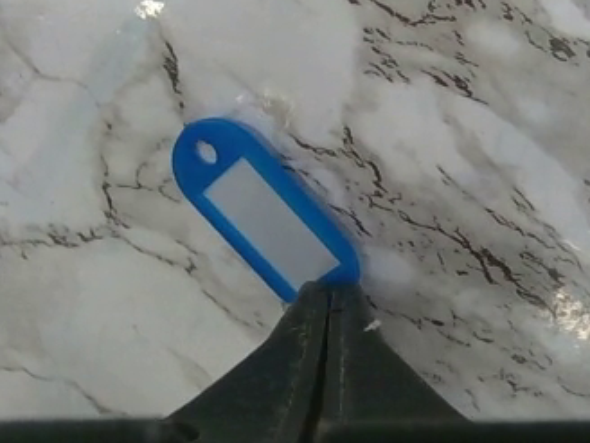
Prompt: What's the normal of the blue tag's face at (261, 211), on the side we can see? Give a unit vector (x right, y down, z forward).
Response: (-0.27, 0.36, -0.89)

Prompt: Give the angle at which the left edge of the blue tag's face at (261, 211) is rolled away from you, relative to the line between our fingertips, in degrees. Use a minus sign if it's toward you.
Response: 11

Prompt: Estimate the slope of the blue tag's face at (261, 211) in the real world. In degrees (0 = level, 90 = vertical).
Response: 2°

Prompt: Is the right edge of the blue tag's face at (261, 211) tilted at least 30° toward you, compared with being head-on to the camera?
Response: No

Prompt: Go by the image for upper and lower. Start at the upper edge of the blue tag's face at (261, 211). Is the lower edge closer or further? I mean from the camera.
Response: Further

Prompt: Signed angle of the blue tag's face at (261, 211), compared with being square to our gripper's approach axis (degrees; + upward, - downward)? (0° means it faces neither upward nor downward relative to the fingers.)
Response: 30

